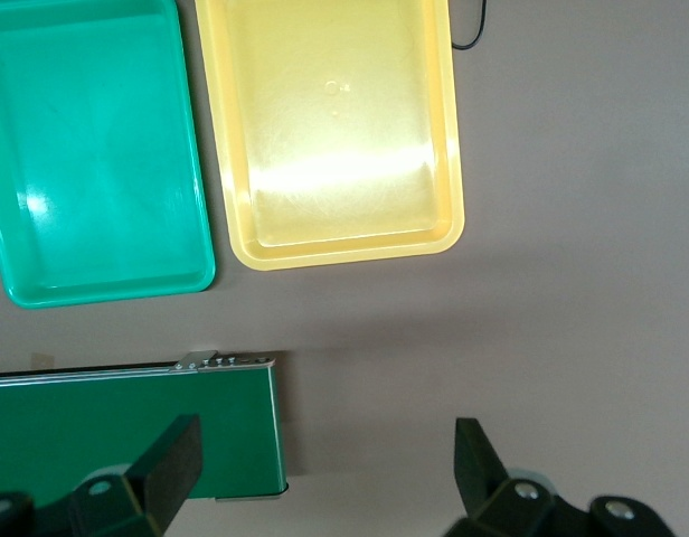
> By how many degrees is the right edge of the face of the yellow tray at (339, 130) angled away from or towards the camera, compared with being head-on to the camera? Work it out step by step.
Normal (right, down, forward): [-0.06, 0.13, -0.99]
Result: towards by 4 degrees
